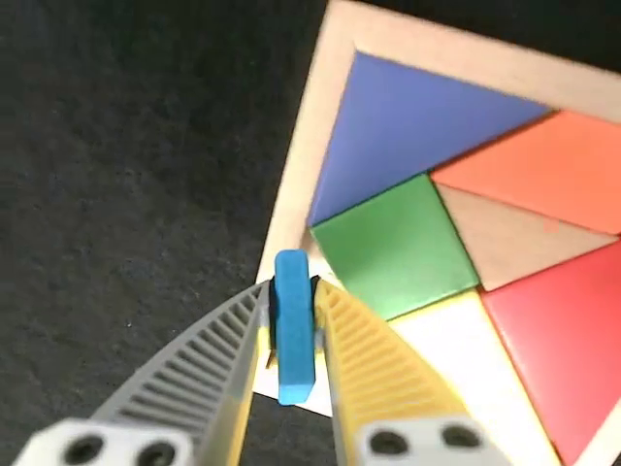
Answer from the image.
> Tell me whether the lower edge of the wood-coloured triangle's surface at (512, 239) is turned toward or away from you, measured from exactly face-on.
away
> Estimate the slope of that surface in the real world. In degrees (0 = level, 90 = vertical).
1 degree
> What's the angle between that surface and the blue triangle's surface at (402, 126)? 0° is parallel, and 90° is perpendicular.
5 degrees
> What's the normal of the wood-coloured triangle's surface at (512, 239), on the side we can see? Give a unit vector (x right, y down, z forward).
(-0.13, 0.31, -0.94)
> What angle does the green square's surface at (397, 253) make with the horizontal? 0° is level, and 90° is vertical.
1 degree
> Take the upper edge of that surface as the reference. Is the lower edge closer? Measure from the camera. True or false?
false
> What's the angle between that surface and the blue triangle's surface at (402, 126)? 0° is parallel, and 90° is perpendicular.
4 degrees
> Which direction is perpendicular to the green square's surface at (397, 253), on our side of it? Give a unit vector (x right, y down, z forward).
(-0.13, 0.31, -0.94)
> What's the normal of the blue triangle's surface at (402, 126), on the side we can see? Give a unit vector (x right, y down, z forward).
(-0.11, 0.38, -0.92)
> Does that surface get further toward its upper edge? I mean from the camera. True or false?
false
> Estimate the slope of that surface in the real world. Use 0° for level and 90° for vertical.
3 degrees
